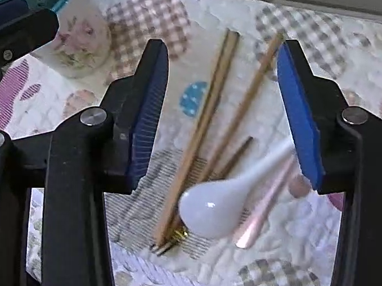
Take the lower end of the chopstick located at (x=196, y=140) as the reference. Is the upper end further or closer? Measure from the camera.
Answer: further
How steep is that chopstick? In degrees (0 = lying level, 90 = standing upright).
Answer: 0 degrees
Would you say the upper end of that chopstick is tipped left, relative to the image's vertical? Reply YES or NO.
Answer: NO
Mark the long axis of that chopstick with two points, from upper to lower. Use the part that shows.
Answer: (x=234, y=31) and (x=155, y=246)
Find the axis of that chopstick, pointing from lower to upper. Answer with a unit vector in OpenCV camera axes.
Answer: (0.33, -0.93, 0.17)
